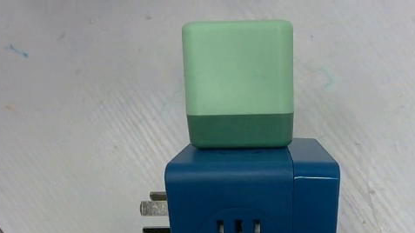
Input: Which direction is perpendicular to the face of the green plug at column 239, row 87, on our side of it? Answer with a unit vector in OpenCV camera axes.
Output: [-0.15, 0.02, -0.99]
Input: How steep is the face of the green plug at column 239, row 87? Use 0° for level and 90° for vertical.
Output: 14°
